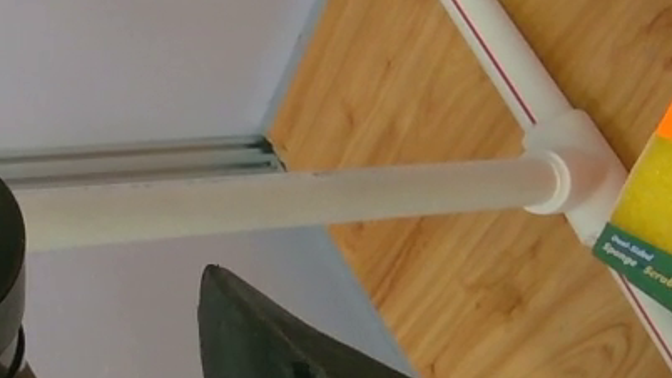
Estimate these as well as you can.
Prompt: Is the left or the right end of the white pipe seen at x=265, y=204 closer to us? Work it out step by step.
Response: Ends: right x=560, y=179; left x=19, y=224
Axis, left to right (right, down, forward): x=0.80, y=-0.07, z=0.60
Result: The left end

